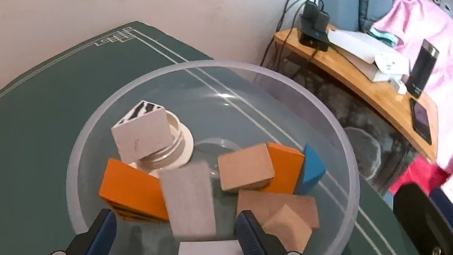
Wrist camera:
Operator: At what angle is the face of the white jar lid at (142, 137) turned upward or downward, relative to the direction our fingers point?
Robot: down by 4°
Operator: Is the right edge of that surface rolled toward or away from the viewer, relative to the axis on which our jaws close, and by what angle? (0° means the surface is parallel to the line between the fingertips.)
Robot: away by 30°
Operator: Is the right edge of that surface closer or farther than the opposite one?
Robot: farther
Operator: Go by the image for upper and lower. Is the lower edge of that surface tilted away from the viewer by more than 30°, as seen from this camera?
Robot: no
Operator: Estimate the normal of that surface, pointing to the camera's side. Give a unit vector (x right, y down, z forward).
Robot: (0.69, 0.20, -0.70)
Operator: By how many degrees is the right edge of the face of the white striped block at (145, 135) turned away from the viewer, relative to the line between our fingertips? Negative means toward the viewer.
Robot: 30
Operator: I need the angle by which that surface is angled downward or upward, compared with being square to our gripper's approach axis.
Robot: down by 4°
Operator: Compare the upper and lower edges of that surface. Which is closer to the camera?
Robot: upper
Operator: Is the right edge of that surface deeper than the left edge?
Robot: yes
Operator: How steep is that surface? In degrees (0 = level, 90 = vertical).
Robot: 65°
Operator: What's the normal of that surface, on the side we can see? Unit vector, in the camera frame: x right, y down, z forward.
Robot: (0.69, 0.20, -0.70)
